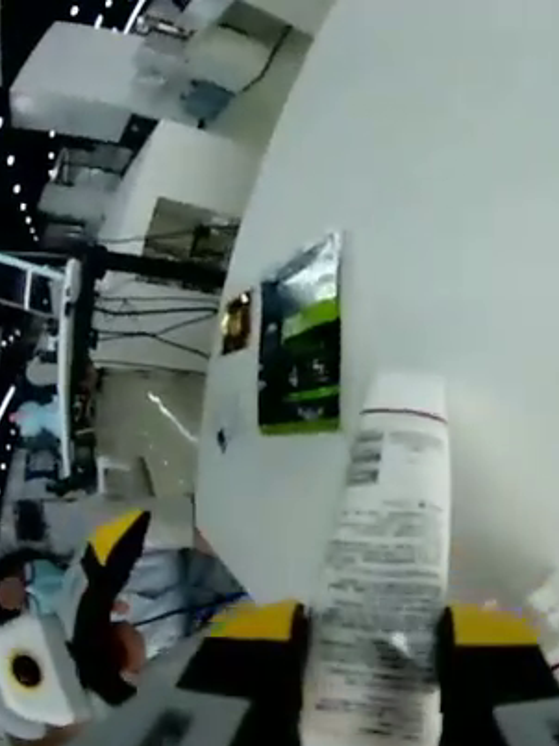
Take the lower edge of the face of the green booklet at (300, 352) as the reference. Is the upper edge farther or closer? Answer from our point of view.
Farther.

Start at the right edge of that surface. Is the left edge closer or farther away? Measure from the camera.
Farther away.

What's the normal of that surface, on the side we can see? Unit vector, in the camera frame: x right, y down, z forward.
(-0.85, -0.09, -0.52)

